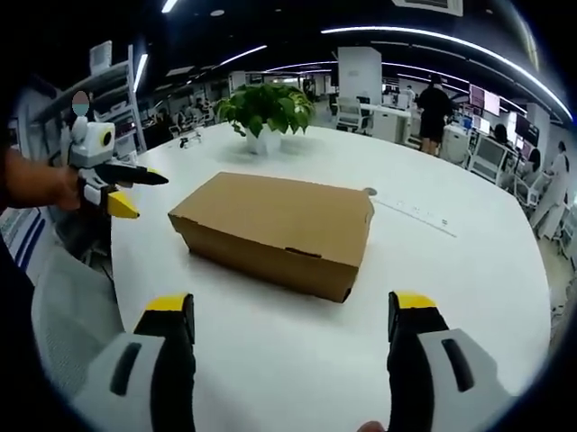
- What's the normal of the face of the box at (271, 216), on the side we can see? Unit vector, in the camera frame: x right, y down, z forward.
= (-0.07, -0.78, -0.62)
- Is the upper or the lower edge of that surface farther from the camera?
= The upper edge.
